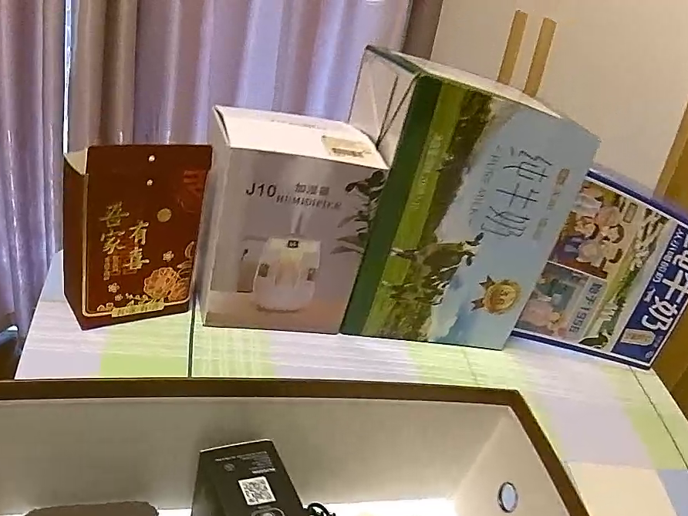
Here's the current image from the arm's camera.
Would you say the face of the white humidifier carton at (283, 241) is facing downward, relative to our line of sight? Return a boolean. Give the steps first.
Normal (right, down, forward): (0.27, 0.50, -0.82)
Result: True
